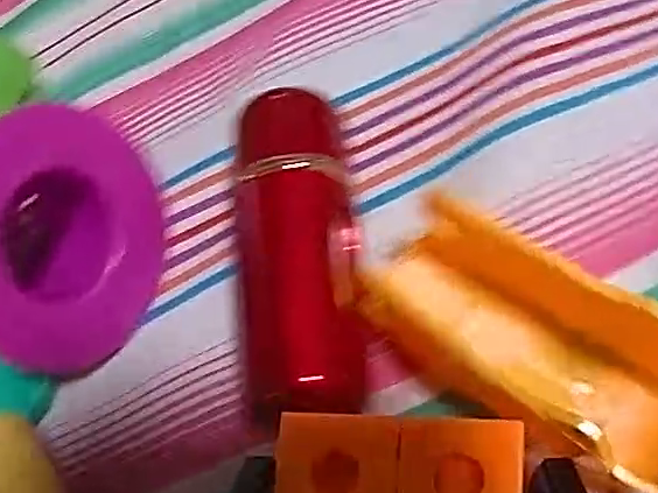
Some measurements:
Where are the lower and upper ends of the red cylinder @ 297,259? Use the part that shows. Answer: 310,431 and 287,87
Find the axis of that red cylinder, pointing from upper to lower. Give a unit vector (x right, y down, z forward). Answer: (0.08, 0.92, -0.38)
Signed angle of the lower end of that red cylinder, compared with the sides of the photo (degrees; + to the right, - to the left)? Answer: 4
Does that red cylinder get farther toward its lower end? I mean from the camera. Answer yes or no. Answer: No
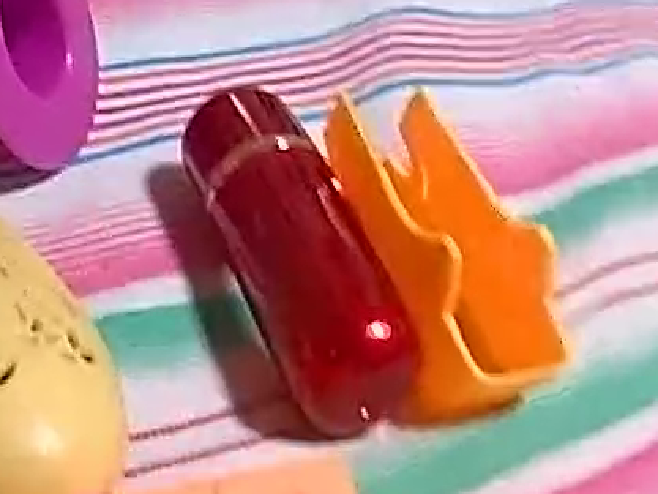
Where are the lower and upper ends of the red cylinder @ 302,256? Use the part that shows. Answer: 373,425 and 218,92
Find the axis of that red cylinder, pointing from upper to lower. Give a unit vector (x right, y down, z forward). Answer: (0.38, 0.75, -0.54)
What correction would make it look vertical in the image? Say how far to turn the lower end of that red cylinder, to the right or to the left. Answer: Turn it to the left by 25°
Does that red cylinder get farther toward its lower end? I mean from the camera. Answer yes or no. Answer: No
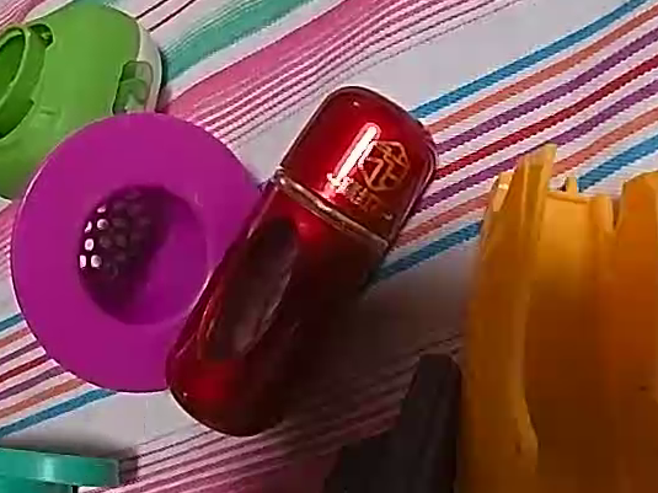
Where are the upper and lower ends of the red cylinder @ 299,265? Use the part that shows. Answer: 399,107 and 207,426
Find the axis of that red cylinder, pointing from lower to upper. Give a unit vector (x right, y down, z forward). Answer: (0.53, -0.84, -0.10)
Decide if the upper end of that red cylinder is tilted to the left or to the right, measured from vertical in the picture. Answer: To the right
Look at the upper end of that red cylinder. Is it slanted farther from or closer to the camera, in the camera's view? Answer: Closer to the camera
